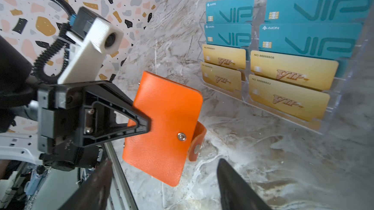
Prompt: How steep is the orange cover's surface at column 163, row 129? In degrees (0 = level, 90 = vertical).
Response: 42°

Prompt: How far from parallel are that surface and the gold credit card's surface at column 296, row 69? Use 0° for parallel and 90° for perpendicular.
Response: 51°

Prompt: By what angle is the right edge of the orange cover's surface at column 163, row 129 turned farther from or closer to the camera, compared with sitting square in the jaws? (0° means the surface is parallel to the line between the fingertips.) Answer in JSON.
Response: {"direction": "closer", "degrees": 17}

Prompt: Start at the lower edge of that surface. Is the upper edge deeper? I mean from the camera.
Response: nope

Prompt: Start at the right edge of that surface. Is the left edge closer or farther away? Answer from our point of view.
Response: farther away

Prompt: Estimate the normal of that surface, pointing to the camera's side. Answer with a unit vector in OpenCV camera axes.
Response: (-0.14, 0.21, -0.97)

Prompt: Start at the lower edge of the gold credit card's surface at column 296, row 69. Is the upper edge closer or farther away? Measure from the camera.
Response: closer

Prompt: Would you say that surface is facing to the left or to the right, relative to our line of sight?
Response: left

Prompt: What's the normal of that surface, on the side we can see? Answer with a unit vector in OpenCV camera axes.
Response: (-0.72, 0.56, -0.41)

